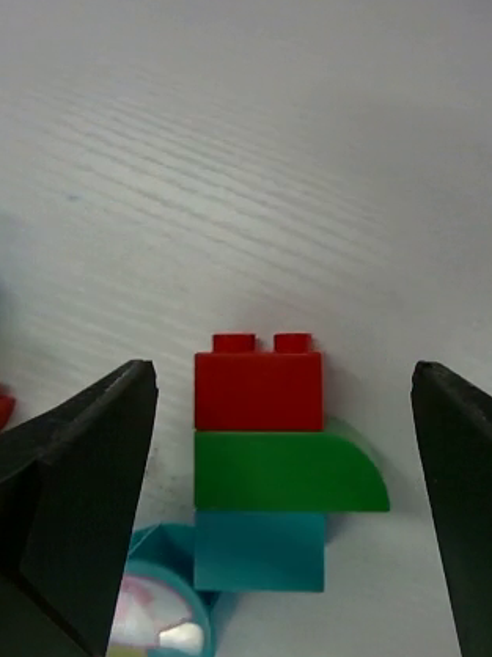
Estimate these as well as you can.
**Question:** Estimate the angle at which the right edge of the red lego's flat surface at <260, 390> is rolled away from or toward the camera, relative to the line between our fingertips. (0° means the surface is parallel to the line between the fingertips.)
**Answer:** Toward by 3°.

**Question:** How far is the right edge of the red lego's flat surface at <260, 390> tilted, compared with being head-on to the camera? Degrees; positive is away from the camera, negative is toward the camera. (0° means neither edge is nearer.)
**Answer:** -6

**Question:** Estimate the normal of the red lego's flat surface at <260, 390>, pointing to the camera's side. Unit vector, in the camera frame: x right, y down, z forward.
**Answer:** x=-0.14, y=-0.06, z=-0.99

